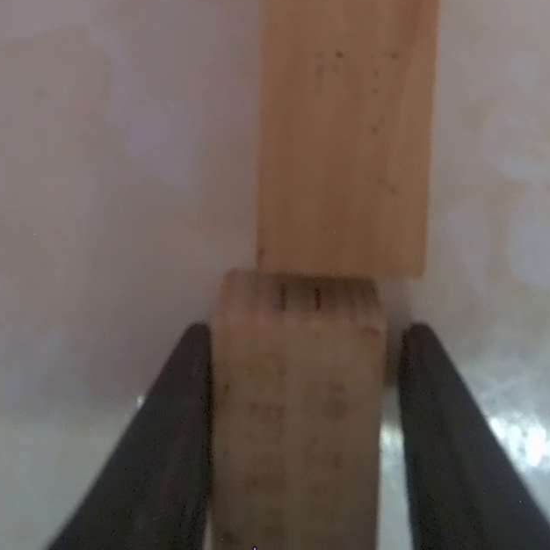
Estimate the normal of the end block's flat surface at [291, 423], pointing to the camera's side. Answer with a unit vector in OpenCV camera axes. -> (-0.08, 0.43, -0.90)
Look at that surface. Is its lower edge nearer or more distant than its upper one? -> More distant.
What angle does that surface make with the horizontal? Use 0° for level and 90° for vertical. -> 2°.
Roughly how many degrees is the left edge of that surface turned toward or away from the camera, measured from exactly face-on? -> 4° away from the camera.
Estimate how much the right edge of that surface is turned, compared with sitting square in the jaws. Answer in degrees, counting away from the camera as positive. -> -1
